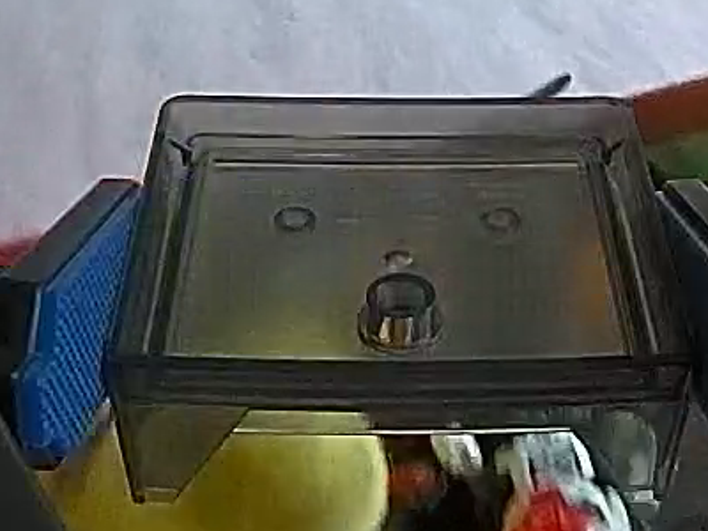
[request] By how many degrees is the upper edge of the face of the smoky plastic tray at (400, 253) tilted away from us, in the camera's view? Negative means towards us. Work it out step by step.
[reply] Normal (right, down, forward): x=-0.04, y=-0.66, z=-0.75
Result: 42
